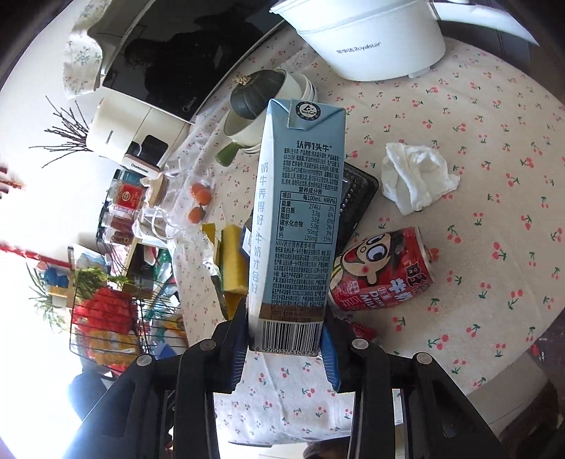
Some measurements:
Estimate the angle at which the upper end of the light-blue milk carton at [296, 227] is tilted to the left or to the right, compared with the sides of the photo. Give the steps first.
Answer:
Ends: upper [305, 100]; lower [284, 354]
Result: To the right by 5°.
